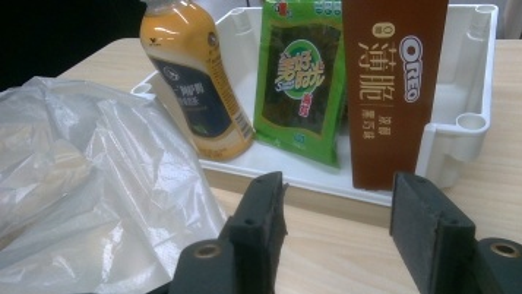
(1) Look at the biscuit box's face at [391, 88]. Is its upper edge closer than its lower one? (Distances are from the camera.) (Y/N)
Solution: Y
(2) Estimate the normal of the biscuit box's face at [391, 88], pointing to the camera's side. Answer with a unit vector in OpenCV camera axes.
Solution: [-0.35, 0.65, -0.68]
